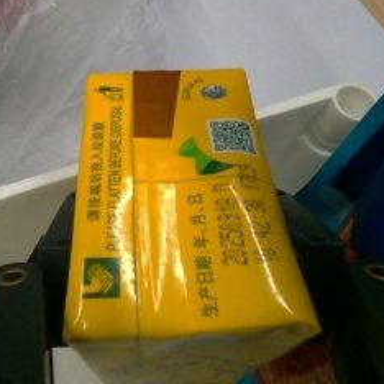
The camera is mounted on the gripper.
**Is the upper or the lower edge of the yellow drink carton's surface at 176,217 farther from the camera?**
Upper

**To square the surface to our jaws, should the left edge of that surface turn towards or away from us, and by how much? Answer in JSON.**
{"turn": "towards", "degrees": 5}

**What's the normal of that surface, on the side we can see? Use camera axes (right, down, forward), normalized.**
(0.03, -0.48, -0.88)

